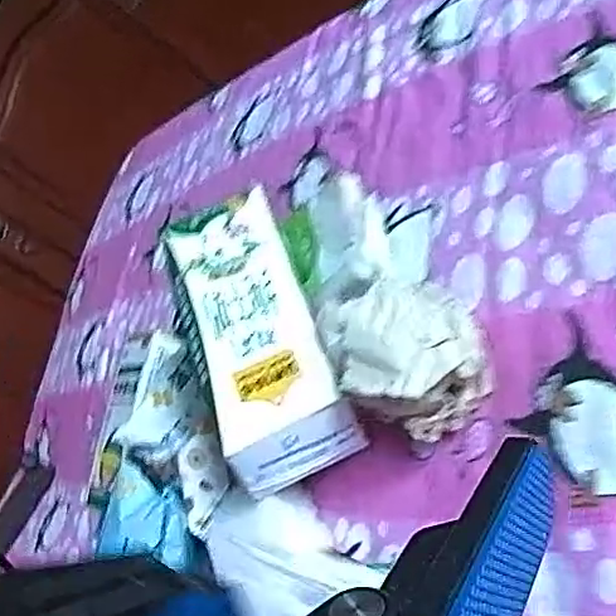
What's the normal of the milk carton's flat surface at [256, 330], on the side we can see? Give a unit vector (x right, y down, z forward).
x=-0.20, y=-0.64, z=-0.74
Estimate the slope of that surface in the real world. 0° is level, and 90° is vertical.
41°.
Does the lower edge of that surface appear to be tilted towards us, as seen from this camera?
Yes.
